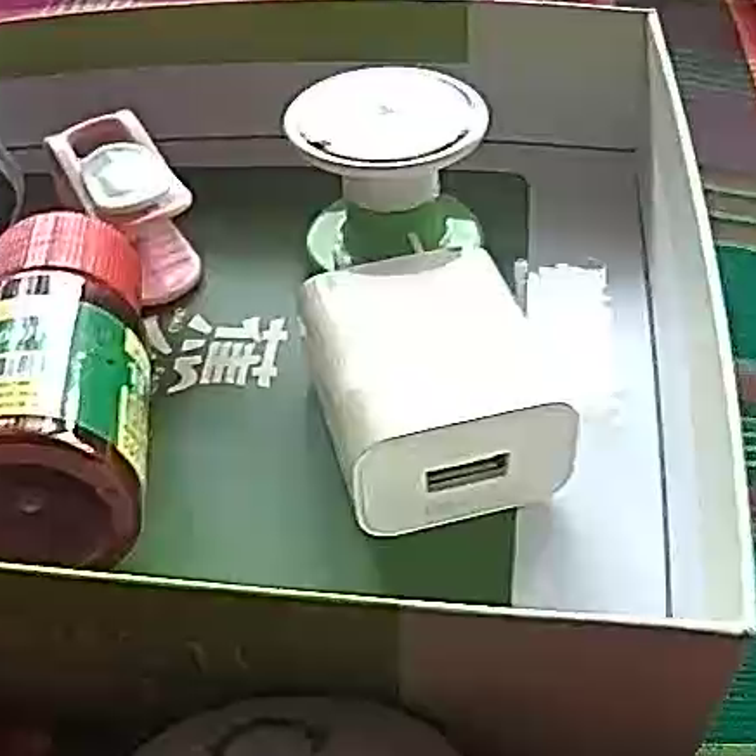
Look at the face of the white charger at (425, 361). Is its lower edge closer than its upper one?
Yes.

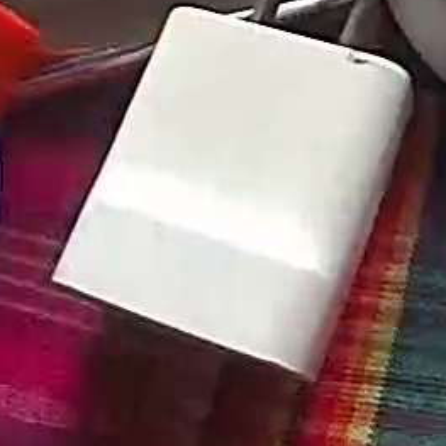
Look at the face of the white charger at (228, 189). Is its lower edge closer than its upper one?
Yes.

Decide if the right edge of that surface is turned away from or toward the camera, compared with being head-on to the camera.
Toward.

